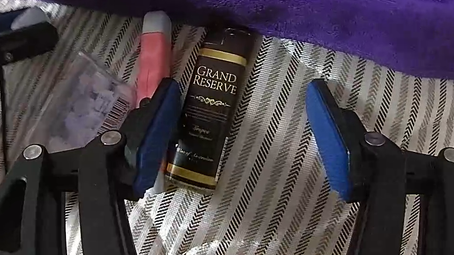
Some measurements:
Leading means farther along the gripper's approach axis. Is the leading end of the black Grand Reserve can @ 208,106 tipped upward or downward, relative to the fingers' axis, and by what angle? Up by 47 degrees
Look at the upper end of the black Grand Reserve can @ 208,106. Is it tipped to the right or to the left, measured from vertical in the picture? Right
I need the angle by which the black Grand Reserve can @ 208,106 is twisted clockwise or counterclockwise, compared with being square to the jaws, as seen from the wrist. CW by 17 degrees
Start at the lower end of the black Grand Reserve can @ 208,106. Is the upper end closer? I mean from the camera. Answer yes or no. No
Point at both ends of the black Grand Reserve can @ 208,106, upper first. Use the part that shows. 230,25 and 188,186
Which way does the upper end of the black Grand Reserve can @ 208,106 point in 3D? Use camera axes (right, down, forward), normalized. (0.23, -0.97, 0.07)
